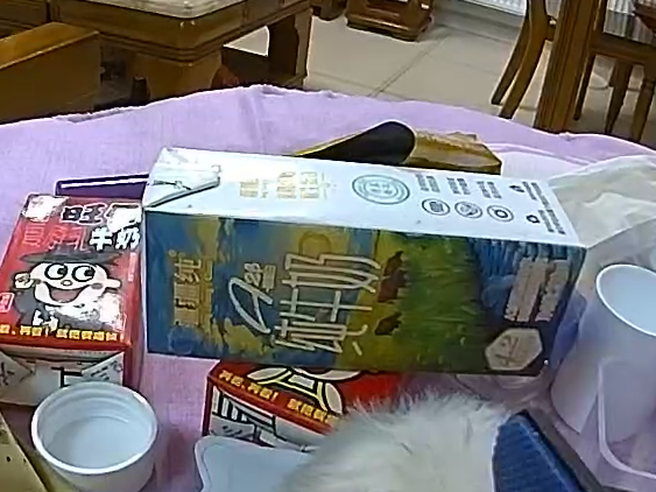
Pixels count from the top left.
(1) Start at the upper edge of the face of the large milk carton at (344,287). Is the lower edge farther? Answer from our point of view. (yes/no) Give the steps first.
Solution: Normal (right, down, forward): (0.03, 0.44, -0.90)
Result: Yes
